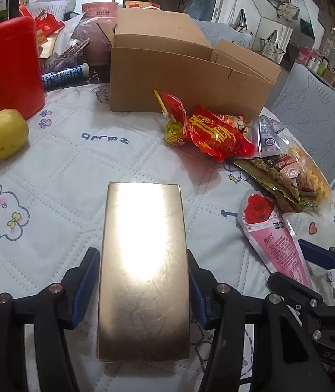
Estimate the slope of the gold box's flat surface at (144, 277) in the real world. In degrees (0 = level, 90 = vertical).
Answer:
5°
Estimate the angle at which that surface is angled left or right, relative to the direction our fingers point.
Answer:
2° right
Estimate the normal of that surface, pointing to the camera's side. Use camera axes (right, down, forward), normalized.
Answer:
(0.18, -0.51, -0.84)
